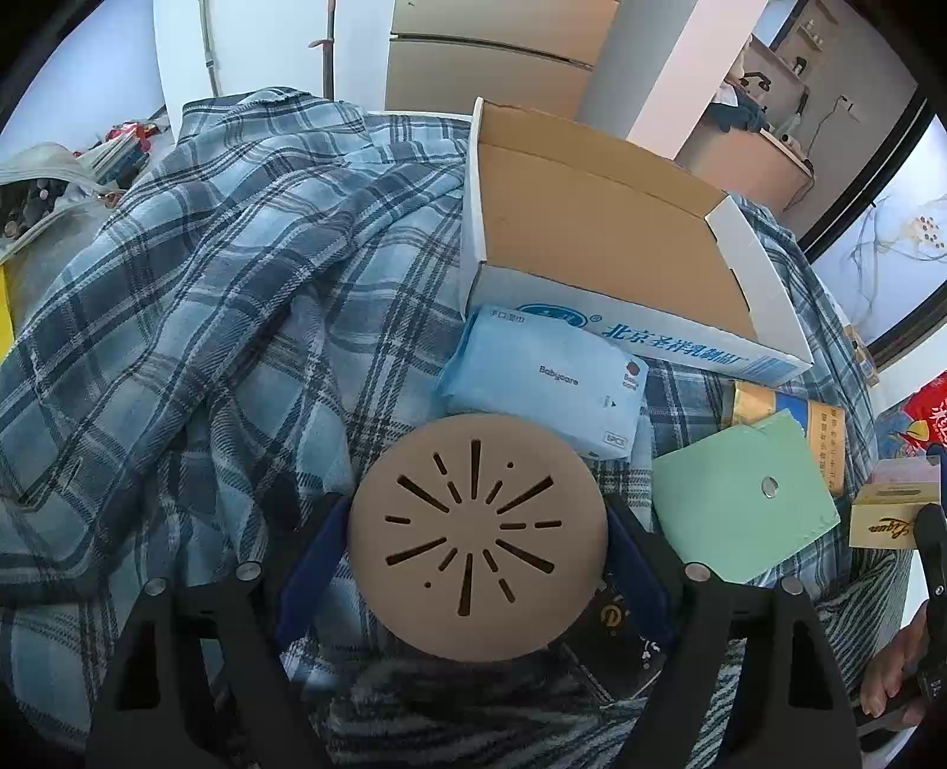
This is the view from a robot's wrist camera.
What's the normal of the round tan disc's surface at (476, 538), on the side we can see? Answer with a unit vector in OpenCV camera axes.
x=-0.07, y=-0.56, z=-0.83
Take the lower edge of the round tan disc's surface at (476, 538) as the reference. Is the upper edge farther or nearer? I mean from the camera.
farther
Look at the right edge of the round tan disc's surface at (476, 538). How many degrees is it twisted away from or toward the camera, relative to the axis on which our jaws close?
5° toward
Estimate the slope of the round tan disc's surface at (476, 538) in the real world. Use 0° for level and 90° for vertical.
18°
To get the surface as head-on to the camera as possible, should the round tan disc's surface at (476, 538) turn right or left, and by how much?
turn it 4° right
